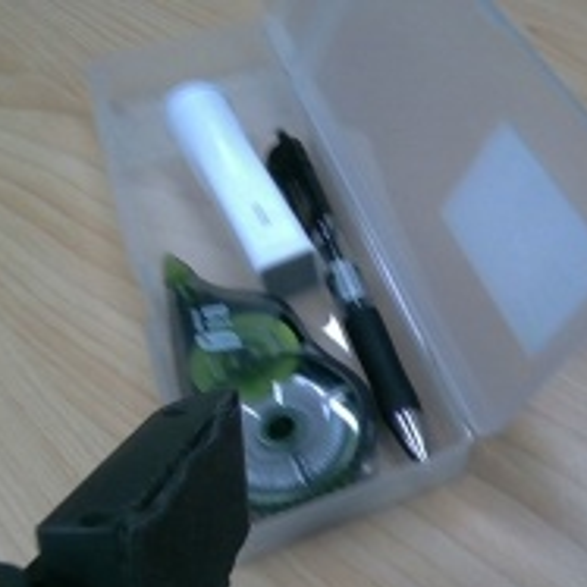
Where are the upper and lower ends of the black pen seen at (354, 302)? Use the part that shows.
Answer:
(279, 134) and (424, 460)
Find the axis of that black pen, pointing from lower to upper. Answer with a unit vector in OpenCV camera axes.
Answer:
(-0.26, -0.70, 0.67)
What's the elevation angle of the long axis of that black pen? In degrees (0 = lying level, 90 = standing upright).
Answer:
1 degree
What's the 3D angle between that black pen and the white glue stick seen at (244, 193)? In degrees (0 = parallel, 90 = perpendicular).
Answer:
10 degrees
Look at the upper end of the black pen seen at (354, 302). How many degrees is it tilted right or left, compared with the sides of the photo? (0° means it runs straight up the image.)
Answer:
Left by 24 degrees
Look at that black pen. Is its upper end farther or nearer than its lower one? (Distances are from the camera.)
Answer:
Farther
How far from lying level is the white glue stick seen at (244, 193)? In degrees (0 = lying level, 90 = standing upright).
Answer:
2 degrees
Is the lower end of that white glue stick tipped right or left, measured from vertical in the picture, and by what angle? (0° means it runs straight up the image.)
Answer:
Right by 32 degrees
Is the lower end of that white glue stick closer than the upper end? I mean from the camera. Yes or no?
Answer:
Yes
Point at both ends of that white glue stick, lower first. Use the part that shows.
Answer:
(304, 288) and (178, 87)
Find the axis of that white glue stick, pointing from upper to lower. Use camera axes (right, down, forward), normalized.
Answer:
(0.41, 0.68, -0.61)
